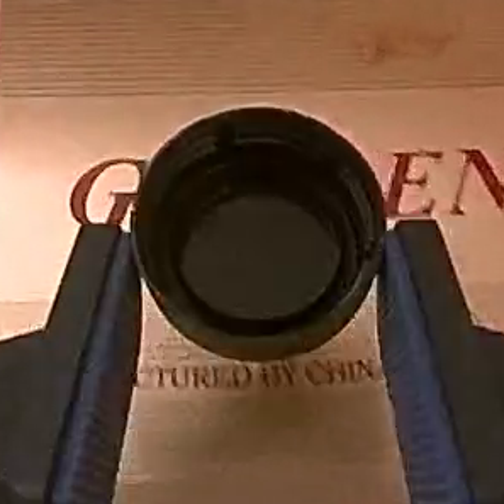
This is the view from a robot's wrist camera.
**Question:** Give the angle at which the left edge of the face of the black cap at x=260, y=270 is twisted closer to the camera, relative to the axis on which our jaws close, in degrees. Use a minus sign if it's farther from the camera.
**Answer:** -5

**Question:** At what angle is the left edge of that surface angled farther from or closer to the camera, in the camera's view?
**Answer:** farther by 5°

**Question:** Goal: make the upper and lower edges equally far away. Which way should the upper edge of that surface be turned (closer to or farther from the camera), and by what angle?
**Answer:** turn it closer to the camera by 4°

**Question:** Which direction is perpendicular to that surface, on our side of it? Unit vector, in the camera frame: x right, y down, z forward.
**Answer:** (-0.09, -0.09, -0.99)

